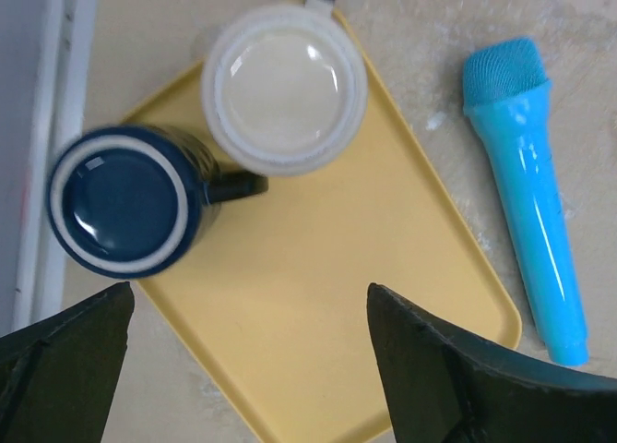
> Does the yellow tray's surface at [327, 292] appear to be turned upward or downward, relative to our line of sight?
Downward.
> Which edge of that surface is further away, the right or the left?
The right edge.
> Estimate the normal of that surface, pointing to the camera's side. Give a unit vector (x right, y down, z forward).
x=0.09, y=0.18, z=-0.98
